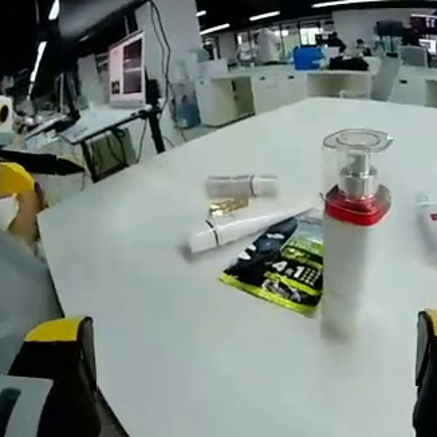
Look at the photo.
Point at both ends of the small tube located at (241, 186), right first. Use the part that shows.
(276, 185) and (205, 187)

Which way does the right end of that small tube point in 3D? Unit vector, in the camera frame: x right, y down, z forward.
[0.93, 0.00, -0.36]

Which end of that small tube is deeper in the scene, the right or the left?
The left end

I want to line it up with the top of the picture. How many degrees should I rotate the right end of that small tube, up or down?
Turn it 2° down

